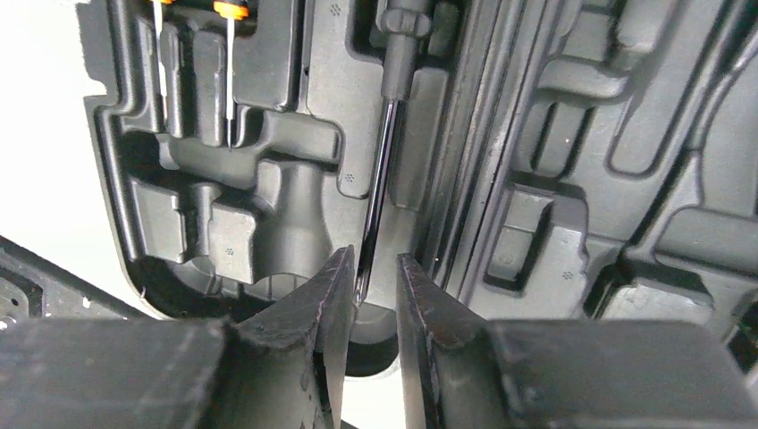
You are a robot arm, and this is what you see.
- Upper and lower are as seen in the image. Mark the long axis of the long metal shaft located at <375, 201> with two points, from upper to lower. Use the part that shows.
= <392, 99> and <358, 302>
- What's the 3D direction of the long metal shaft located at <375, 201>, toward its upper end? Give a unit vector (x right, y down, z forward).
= (0.16, -0.92, -0.35)
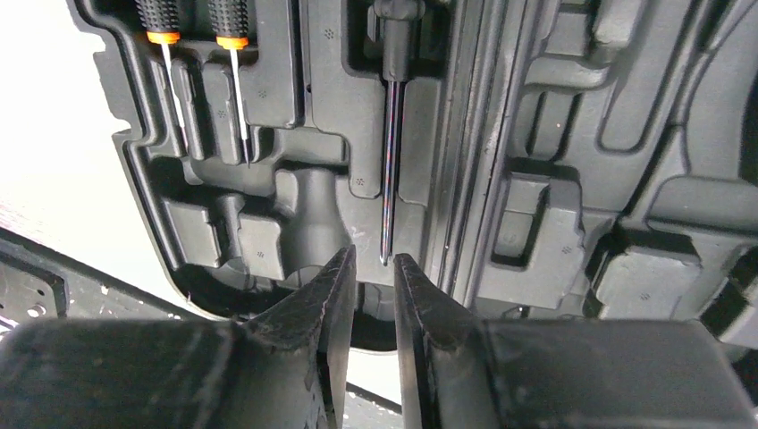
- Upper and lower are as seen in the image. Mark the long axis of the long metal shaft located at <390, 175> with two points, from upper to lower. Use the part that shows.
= <395, 81> and <385, 265>
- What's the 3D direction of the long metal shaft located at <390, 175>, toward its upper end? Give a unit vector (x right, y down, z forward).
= (0.03, -0.84, -0.54)
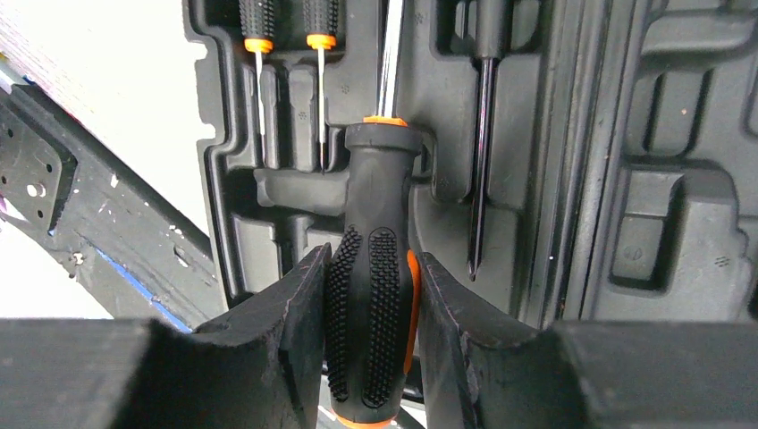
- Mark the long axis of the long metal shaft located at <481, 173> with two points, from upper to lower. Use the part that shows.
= <489, 58> and <473, 281>
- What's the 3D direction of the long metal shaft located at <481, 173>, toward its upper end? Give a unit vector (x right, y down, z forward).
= (-0.01, -0.94, -0.33)
